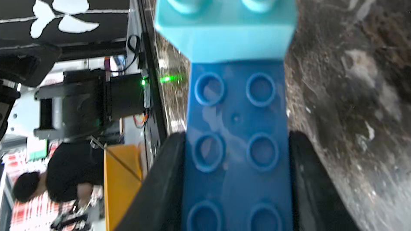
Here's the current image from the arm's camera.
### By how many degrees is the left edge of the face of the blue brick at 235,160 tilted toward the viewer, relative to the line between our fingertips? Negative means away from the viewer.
-5

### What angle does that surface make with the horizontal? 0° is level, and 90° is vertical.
63°

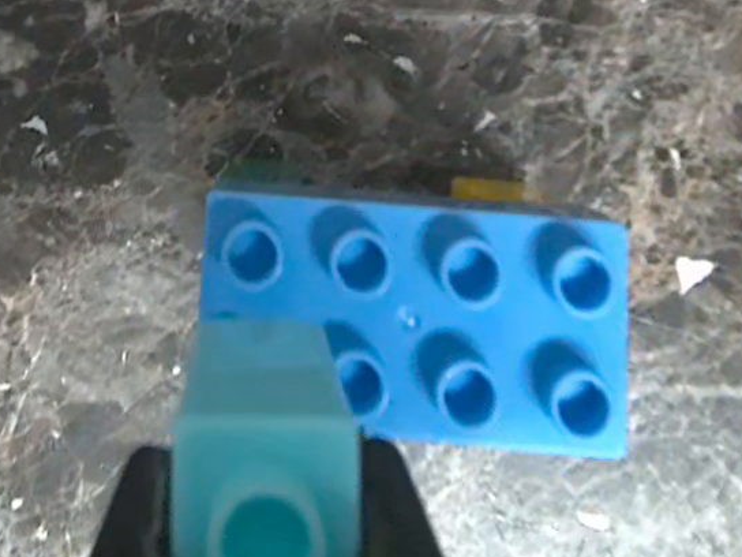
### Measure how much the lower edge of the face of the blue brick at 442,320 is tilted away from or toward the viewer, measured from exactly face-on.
11° away

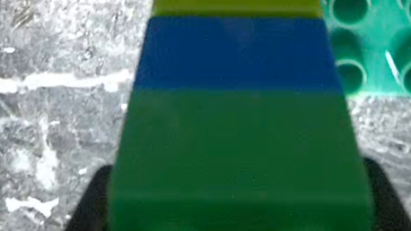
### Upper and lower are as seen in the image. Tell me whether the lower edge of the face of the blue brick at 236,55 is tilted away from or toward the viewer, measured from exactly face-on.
Toward

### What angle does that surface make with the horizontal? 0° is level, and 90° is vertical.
86°

